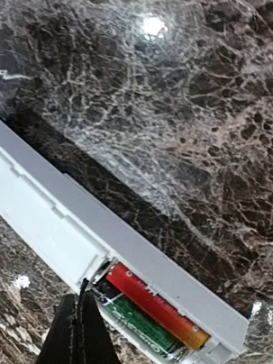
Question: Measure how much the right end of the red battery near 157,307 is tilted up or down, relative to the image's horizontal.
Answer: 39° down

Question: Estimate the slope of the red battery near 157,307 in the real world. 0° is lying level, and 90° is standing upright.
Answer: 1°

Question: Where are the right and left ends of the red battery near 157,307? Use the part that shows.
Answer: 203,344 and 111,269

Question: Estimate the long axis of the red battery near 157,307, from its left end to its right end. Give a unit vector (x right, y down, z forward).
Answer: (0.77, 0.57, -0.28)

